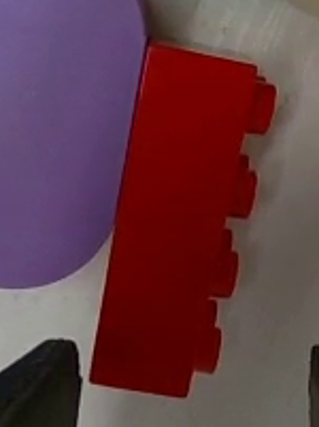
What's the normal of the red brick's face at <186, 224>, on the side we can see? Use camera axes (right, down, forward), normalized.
x=-0.03, y=0.23, z=-0.97
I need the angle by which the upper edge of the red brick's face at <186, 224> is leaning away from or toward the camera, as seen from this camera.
Toward by 14 degrees
